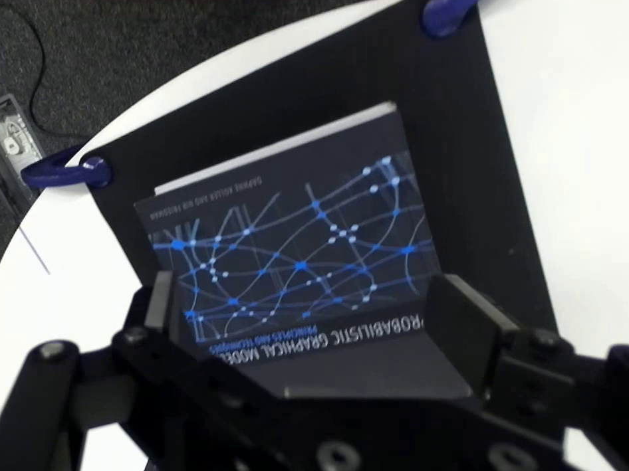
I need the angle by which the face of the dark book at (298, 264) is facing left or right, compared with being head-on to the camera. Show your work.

Normal (right, down, forward): [-0.02, 0.38, -0.92]
Result: 4° left

